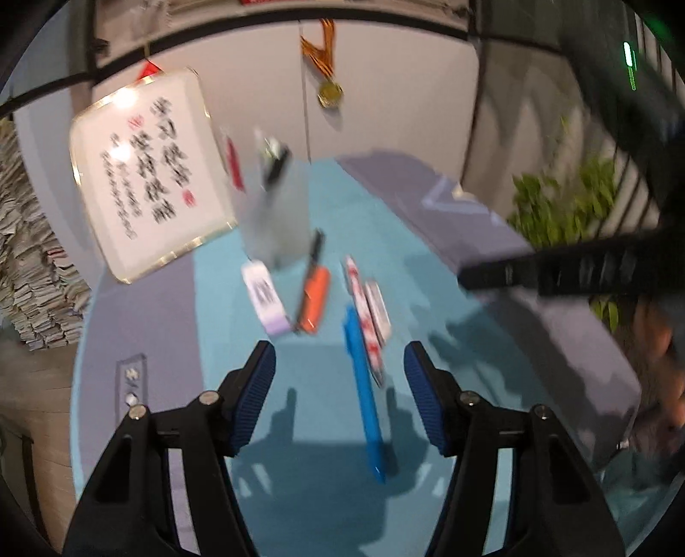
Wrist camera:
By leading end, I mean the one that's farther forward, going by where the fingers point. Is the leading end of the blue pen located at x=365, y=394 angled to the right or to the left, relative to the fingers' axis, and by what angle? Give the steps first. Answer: Ends: upper x=348, y=304; lower x=381, y=483
Axis, lower to upper (right, down, forward): [-0.13, -0.70, 0.70]
Fingers: [0.00, -0.26, 0.97]
Result: left by 8°
